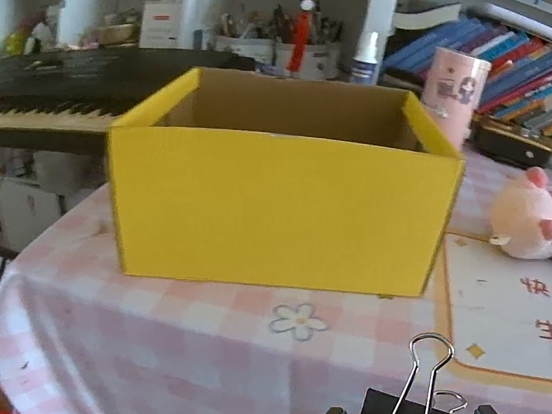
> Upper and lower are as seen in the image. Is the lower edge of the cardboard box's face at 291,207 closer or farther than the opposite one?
farther
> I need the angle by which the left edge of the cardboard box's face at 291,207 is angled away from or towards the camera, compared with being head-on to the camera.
away by 4°
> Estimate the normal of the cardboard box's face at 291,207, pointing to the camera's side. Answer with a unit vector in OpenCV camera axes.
(-0.09, 0.47, -0.88)
